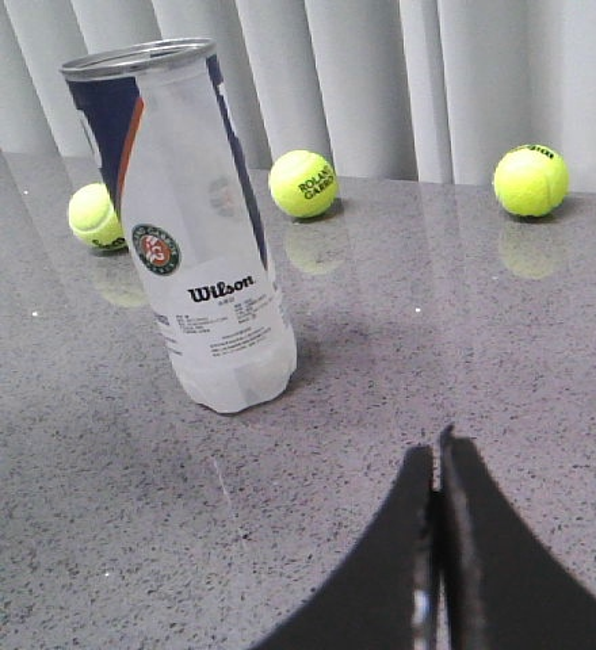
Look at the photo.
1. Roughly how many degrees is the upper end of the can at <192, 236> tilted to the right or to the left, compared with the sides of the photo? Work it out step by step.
Ends: upper <130, 45>; lower <247, 407>
Result: 18° left
